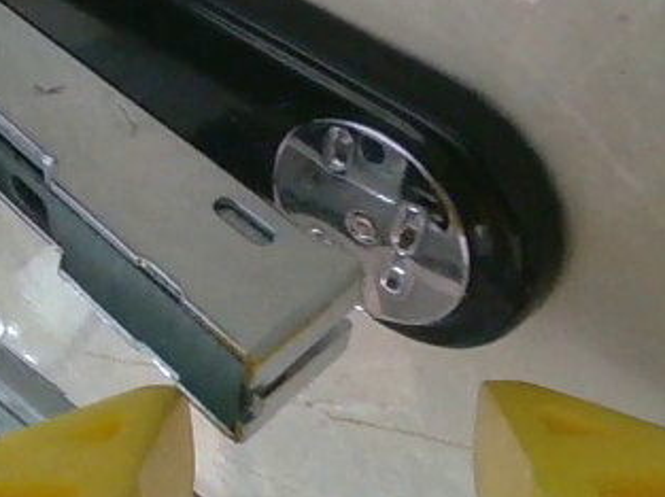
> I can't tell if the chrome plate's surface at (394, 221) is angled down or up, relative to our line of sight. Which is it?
Down
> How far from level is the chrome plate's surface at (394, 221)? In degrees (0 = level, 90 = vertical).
1°
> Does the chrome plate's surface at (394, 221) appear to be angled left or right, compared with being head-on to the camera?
Left
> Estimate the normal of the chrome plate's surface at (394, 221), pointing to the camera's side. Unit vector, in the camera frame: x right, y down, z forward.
[-0.60, 0.54, -0.59]
